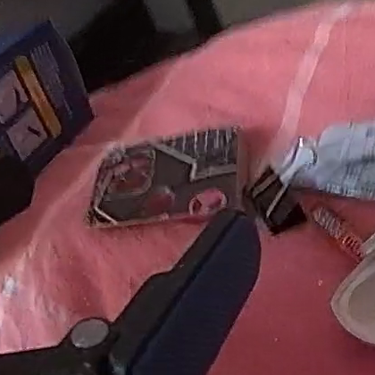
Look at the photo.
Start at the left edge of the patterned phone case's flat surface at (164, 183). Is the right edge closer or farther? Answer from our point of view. closer
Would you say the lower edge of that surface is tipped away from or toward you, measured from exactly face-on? toward me
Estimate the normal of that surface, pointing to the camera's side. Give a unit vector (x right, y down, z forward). (-0.43, -0.58, -0.69)
